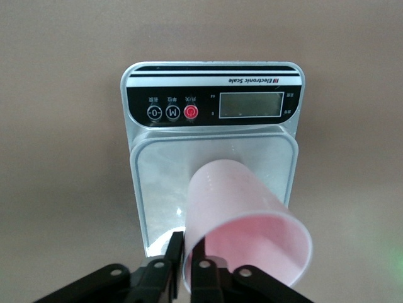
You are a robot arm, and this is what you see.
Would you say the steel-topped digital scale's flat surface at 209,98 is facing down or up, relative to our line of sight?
down

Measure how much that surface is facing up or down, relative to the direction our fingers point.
down by 18°

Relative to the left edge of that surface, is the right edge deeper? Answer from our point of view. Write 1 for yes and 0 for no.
1

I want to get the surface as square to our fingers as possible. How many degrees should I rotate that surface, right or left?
turn it left by 9°

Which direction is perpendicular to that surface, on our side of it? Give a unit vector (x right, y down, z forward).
(0.14, 0.38, -0.91)

